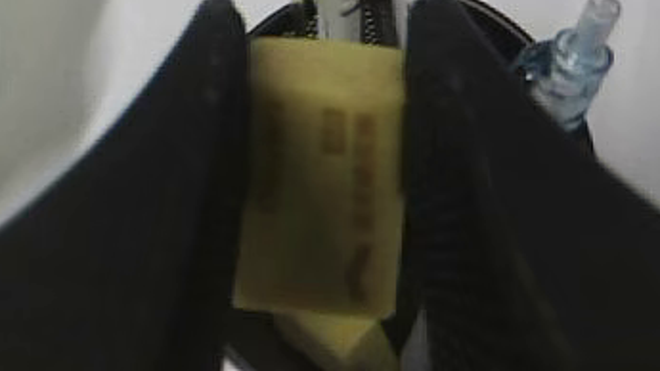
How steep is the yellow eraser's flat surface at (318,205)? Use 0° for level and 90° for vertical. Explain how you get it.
Normal (right, down, forward): [-0.08, 0.44, -0.89]
Up: [-0.12, -0.24, -0.96]
Result: 40°
